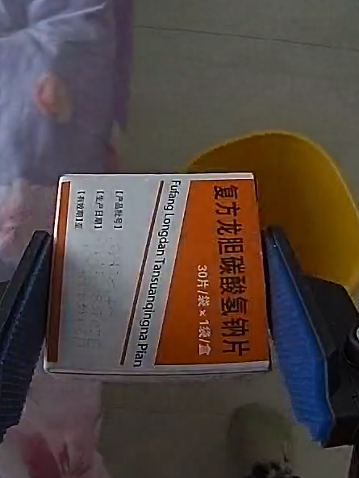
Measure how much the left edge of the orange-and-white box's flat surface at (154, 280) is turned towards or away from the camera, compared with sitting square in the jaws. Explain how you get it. Normal (right, down, forward): x=-0.02, y=-0.37, z=-0.93
Line between the fingertips: x=1.00, y=0.00, z=0.06
Result: 4° away
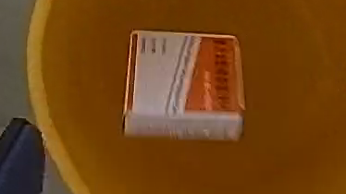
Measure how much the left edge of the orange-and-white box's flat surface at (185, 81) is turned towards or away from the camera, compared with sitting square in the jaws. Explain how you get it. Normal (right, down, forward): x=0.06, y=-0.63, z=-0.77
Line between the fingertips: x=1.00, y=0.01, z=-0.05
Result: 5° towards
